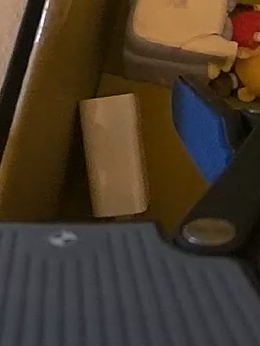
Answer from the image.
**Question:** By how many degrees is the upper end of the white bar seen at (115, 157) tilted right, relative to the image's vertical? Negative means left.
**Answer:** -4

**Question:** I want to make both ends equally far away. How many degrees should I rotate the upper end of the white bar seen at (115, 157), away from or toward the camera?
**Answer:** turn it away from the camera by 5°

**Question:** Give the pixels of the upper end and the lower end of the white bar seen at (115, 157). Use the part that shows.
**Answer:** (110, 95) and (119, 219)

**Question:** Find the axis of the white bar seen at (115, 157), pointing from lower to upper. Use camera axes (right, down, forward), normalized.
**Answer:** x=-0.08, y=-0.99, z=-0.13

